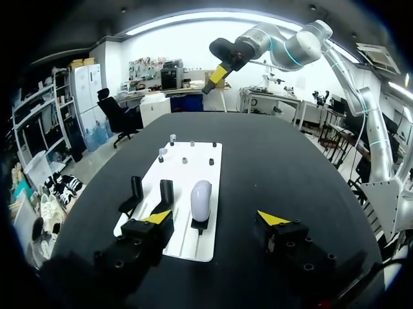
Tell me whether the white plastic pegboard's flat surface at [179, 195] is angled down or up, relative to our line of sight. Up.
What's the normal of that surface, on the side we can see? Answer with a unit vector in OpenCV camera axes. (-0.02, -0.84, -0.54)
